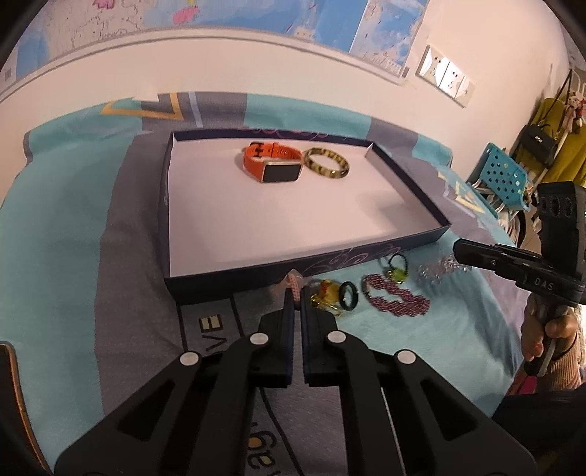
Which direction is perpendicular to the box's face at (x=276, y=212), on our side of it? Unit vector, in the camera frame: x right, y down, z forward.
(0.26, -0.62, -0.74)
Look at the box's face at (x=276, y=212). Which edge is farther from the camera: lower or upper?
upper
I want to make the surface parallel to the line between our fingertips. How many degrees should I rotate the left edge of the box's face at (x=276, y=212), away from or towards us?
turn it away from us by 15°
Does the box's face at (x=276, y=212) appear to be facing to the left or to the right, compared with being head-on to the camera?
right
